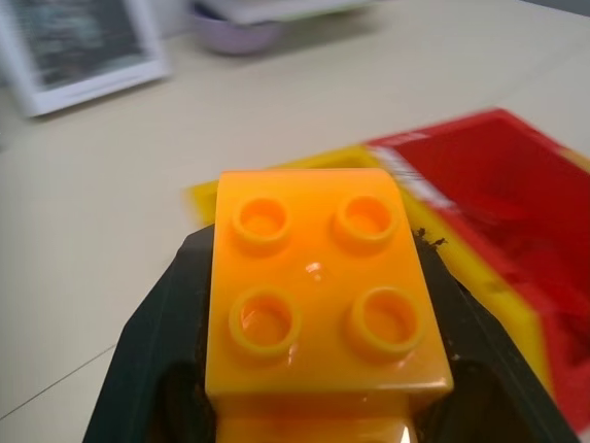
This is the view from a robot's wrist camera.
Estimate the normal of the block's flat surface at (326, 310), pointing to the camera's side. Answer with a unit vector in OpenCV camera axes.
[0.07, -0.48, -0.88]
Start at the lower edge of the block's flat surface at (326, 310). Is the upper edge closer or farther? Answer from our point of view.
farther
